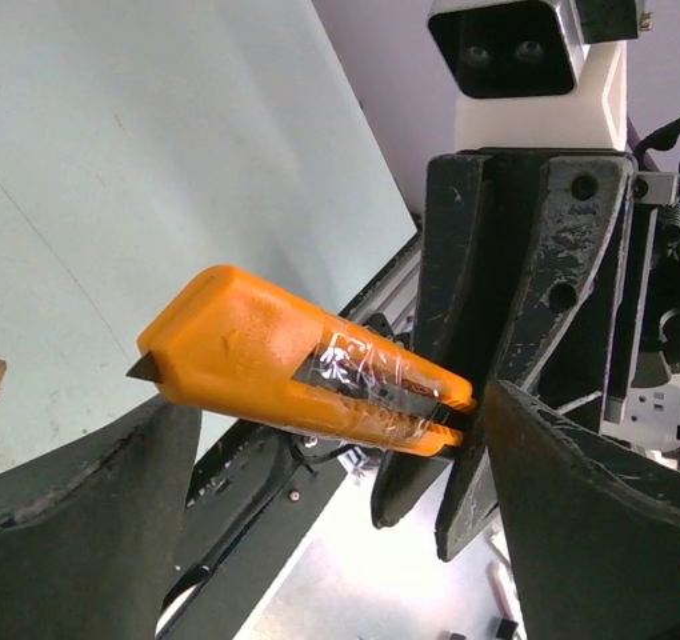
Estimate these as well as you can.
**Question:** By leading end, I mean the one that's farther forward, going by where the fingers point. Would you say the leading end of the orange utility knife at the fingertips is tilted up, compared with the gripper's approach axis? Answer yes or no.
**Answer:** no

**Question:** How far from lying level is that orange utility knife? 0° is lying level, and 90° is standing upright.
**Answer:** 8 deg

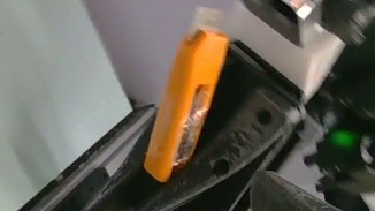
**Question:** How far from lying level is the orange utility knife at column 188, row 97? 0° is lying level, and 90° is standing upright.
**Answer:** 44 deg

